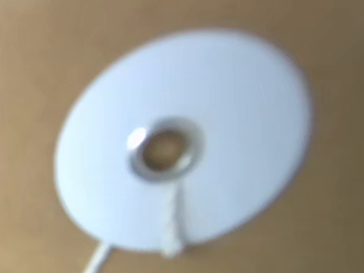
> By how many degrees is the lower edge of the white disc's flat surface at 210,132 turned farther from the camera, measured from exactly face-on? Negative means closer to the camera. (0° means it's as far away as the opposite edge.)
14
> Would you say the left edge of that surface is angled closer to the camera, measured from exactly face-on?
yes
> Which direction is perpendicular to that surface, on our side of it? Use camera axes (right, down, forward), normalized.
x=0.23, y=0.23, z=-0.95
